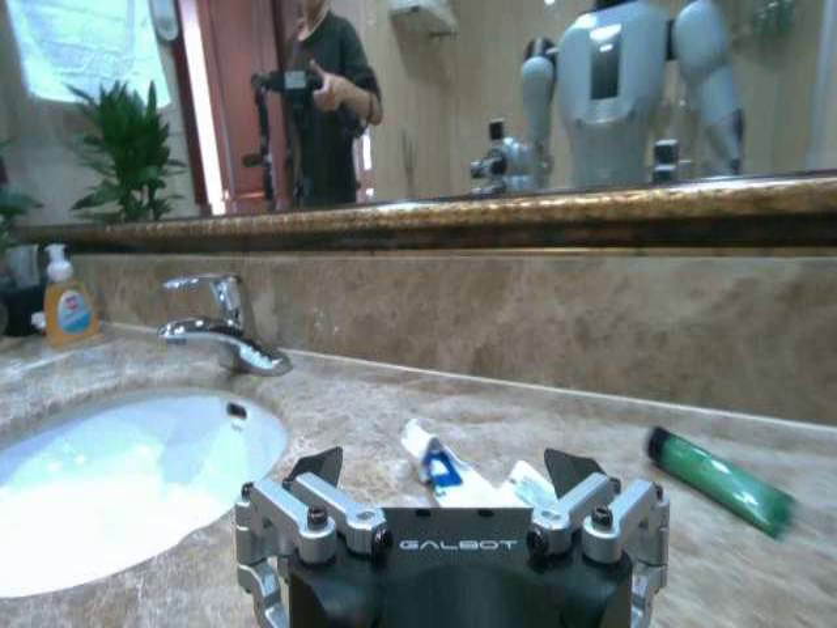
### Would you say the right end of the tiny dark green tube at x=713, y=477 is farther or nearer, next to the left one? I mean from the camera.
Nearer.

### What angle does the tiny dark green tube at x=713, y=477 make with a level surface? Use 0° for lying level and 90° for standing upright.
26 degrees.

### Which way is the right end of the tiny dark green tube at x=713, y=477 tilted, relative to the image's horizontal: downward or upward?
Downward.

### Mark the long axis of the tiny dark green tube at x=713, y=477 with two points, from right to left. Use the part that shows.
x=790, y=522 and x=649, y=439

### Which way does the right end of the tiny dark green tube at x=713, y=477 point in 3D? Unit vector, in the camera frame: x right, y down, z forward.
[0.57, 0.26, -0.78]

